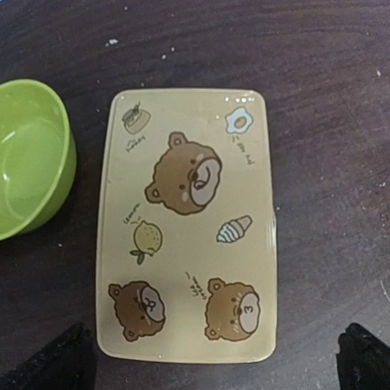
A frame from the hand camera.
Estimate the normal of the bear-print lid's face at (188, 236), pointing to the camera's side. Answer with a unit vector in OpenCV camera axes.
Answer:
(-0.04, -0.25, -0.97)
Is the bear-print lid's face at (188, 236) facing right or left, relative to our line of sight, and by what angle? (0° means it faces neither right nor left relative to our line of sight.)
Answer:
Left by 4°
